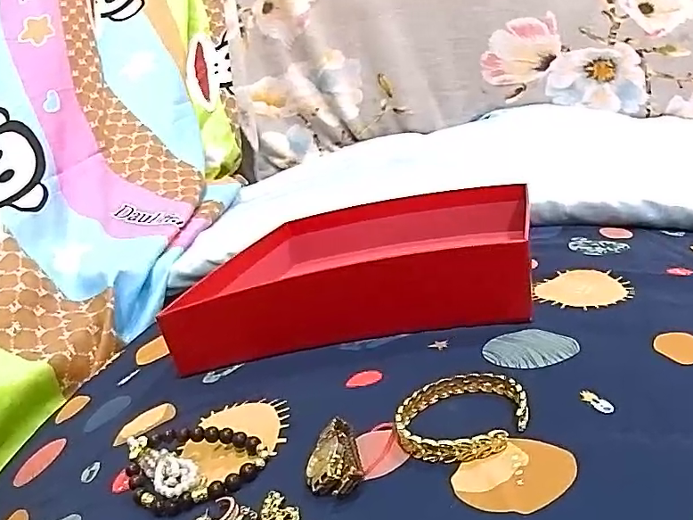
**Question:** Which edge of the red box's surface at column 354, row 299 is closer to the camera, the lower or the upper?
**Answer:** The upper edge

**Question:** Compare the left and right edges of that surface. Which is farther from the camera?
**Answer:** The left edge

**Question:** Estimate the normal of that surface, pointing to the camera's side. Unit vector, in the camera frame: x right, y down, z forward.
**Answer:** [-0.26, 0.31, -0.91]

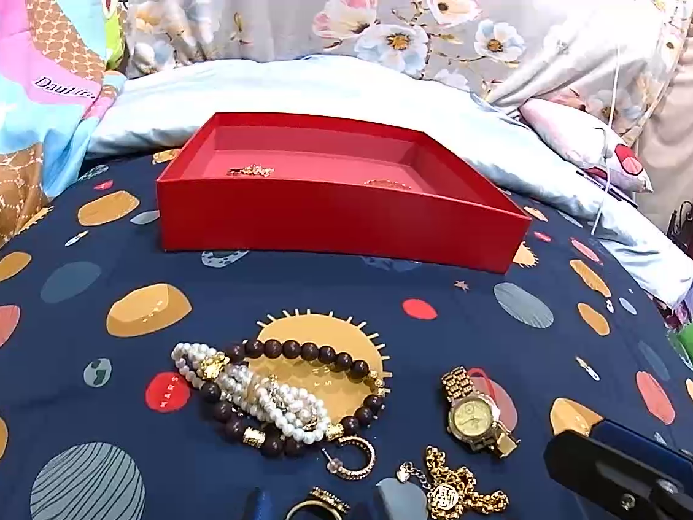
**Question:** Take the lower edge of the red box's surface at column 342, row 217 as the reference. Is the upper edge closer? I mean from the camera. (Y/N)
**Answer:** Y

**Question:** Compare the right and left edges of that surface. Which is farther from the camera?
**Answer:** The right edge

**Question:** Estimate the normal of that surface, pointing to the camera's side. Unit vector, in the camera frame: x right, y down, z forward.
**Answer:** [0.14, 0.57, -0.81]

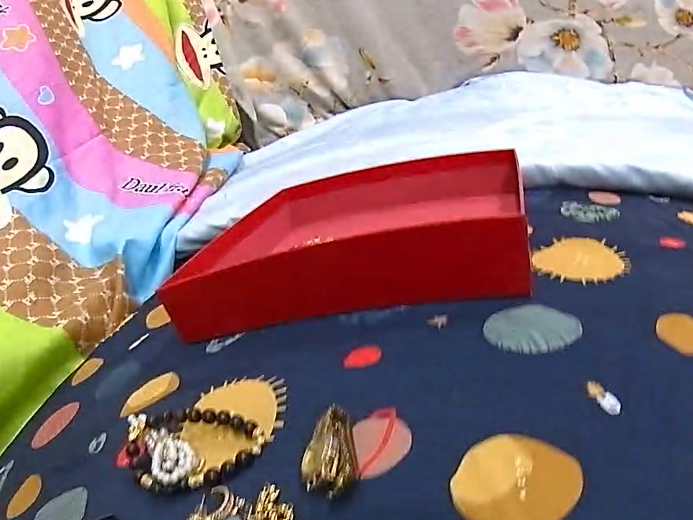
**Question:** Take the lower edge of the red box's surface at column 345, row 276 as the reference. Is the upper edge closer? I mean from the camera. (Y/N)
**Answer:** Y

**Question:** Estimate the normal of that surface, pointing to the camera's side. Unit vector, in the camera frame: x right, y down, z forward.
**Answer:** [-0.25, 0.43, -0.87]

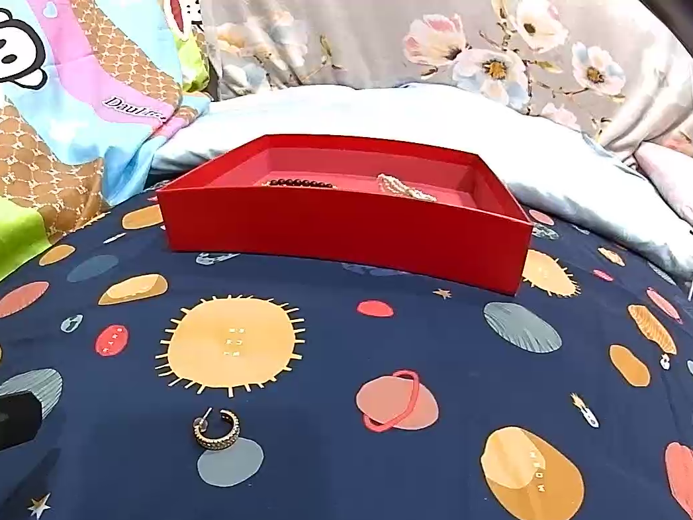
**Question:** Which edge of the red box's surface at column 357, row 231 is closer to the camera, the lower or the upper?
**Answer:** The upper edge

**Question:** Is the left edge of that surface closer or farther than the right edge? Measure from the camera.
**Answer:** Farther

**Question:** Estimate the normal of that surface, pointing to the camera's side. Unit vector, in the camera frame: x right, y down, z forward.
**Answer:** [-0.17, 0.46, -0.87]

